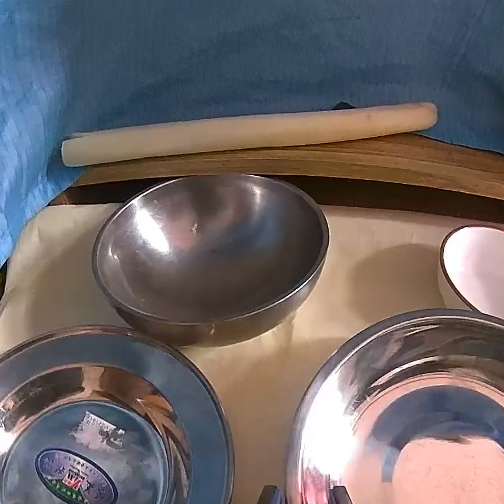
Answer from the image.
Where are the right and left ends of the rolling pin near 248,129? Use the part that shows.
437,130 and 63,165
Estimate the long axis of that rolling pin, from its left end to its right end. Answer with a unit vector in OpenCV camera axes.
[0.99, -0.11, 0.03]
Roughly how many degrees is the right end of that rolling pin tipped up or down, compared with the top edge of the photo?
5 degrees up
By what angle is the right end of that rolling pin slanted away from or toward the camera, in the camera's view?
3 degrees away from the camera
